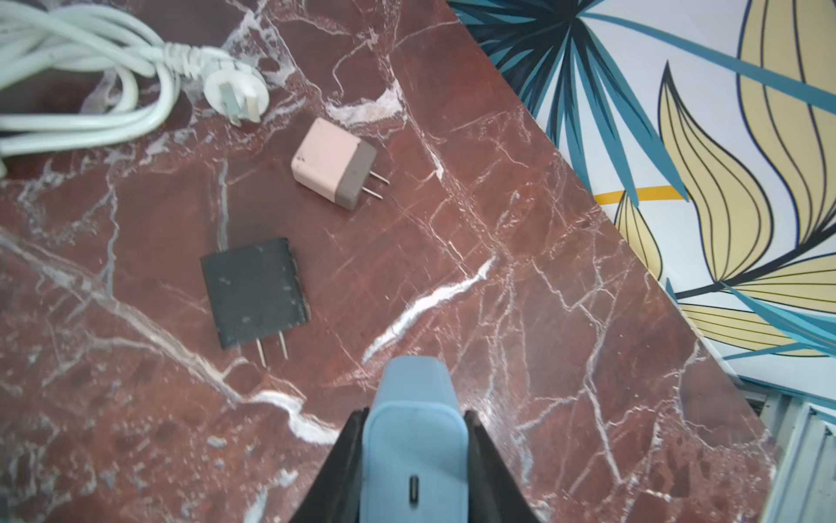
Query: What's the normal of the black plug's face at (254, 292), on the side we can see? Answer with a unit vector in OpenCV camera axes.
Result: (0.29, -0.14, -0.95)
